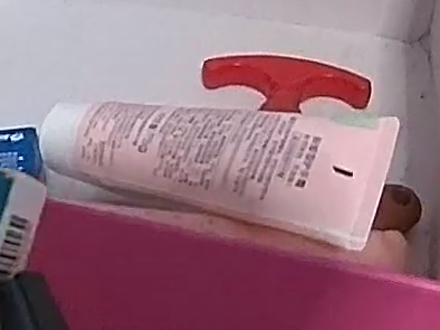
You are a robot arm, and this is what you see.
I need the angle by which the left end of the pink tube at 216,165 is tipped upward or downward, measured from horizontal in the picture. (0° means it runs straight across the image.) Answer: up by 8 deg
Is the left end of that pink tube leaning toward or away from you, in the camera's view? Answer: away
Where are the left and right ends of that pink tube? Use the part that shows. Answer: 37,141 and 392,188
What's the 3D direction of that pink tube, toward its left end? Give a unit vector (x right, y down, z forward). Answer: (-0.91, -0.12, 0.40)
